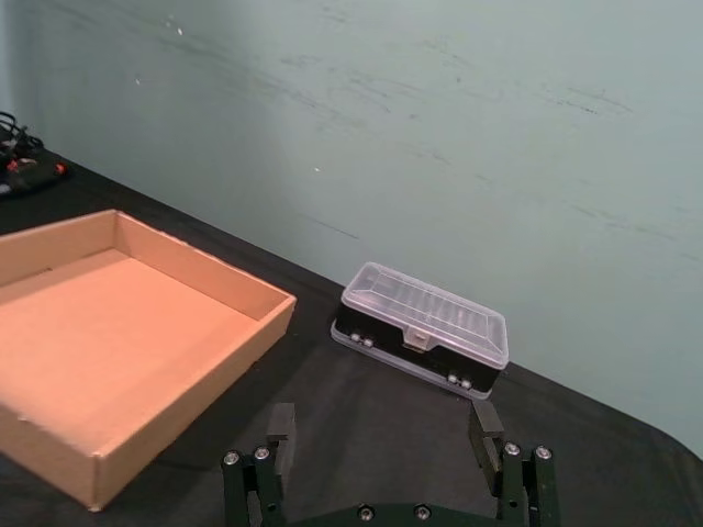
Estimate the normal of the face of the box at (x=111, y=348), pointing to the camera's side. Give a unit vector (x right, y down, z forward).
x=0.30, y=-0.86, z=-0.41
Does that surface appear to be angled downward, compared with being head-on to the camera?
no
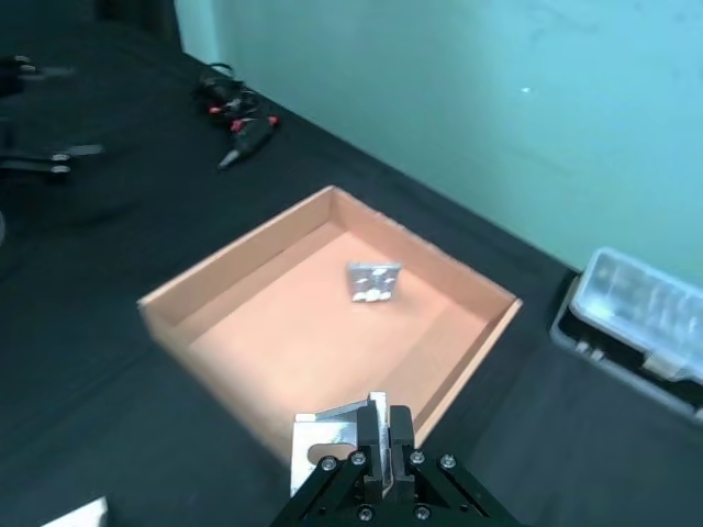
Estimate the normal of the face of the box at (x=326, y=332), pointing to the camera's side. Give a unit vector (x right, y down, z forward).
x=0.14, y=-0.68, z=-0.72
